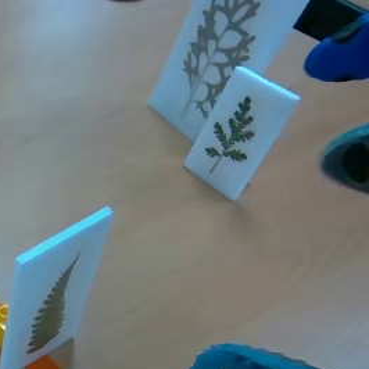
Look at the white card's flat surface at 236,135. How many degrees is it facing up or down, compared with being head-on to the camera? 16° down.
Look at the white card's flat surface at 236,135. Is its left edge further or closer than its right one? Further.
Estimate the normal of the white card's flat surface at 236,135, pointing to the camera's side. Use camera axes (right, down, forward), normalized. [-0.56, 0.30, -0.77]
